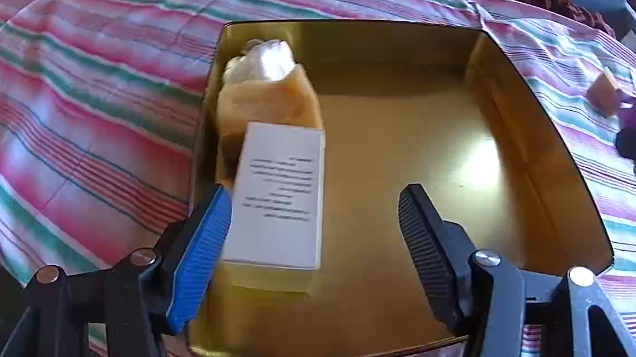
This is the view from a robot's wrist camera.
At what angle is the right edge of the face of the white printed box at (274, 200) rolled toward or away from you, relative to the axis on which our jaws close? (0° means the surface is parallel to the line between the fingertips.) Away from me by 6 degrees
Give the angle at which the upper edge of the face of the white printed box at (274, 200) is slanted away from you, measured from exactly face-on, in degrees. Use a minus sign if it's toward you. 28
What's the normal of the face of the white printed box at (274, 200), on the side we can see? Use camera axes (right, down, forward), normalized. [0.12, -0.53, -0.84]
